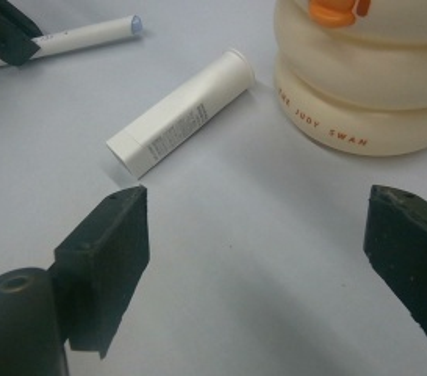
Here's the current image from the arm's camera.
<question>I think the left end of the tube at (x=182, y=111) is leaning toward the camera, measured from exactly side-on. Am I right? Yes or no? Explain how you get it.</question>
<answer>Ends: left (x=118, y=159); right (x=248, y=63)
Axis, right to left (right, down, forward): x=-0.75, y=0.62, z=-0.21
Result: yes</answer>
